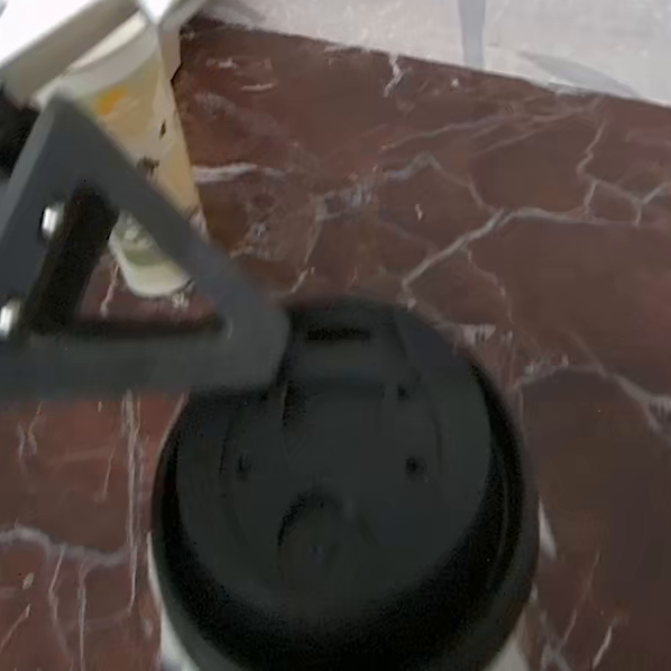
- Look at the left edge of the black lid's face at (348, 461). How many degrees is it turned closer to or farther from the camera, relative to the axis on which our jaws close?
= 13 degrees farther
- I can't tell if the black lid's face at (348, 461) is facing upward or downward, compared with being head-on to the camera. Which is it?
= up
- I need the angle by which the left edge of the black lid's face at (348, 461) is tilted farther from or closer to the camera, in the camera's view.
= 12 degrees farther
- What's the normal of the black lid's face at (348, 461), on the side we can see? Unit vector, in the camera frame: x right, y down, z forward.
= [-0.20, -0.57, -0.79]
